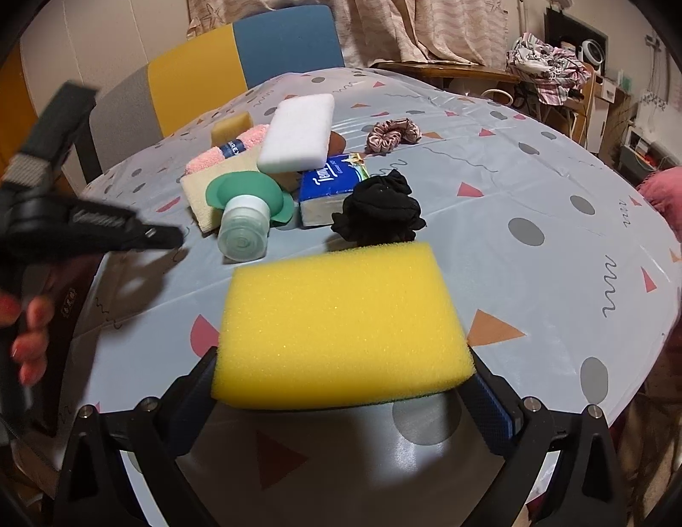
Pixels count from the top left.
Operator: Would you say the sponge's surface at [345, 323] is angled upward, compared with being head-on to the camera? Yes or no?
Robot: yes
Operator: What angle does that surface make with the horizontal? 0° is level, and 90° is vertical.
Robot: 4 degrees
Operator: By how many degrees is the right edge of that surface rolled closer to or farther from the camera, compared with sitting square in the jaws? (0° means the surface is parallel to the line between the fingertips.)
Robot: 5 degrees closer
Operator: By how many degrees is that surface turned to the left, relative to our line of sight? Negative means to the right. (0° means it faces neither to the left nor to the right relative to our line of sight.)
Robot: 4
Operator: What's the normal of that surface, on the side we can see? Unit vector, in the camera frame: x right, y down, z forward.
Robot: [-0.08, -0.66, -0.75]
